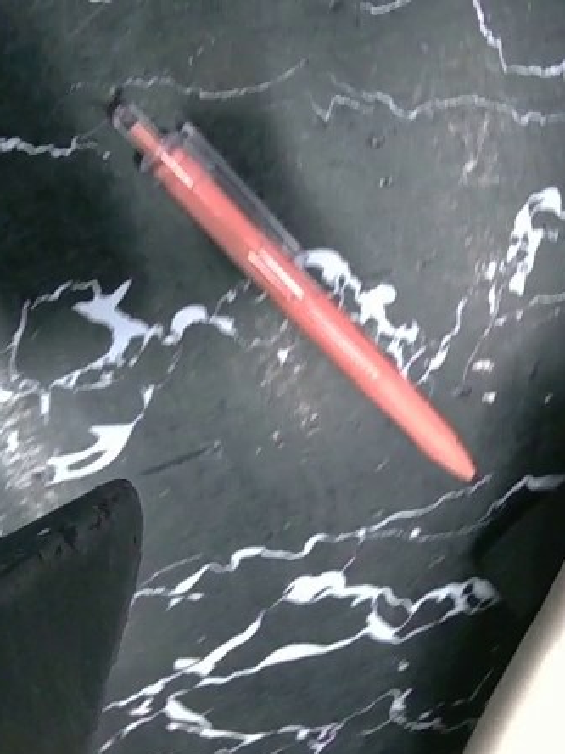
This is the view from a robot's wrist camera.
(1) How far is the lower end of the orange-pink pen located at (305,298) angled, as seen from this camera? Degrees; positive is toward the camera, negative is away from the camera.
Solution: -24
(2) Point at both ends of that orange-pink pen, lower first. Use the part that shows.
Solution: (469,481) and (123,95)
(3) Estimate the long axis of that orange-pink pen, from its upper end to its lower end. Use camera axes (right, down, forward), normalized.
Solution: (0.64, 0.64, 0.42)
